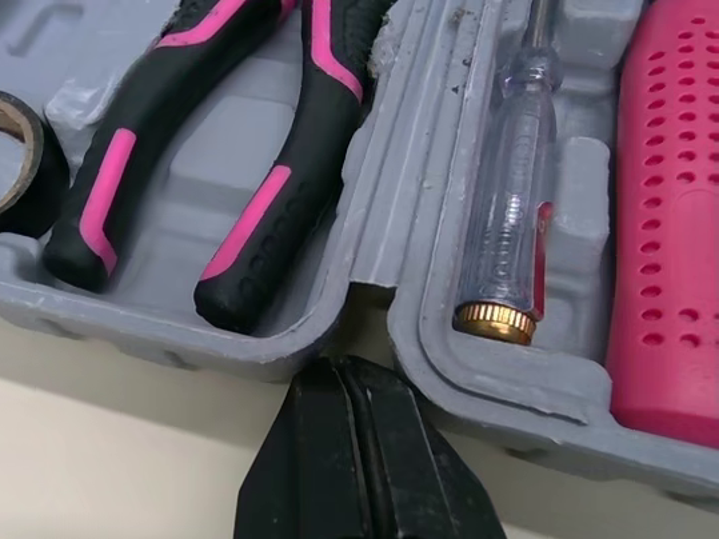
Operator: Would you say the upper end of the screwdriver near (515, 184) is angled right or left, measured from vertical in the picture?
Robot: Right.
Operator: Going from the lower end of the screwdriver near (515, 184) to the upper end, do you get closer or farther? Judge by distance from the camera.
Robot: Farther.
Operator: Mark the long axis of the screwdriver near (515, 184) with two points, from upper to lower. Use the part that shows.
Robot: (544, 0) and (490, 340)
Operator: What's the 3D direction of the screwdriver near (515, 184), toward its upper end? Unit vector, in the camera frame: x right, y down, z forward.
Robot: (0.24, -0.83, 0.51)
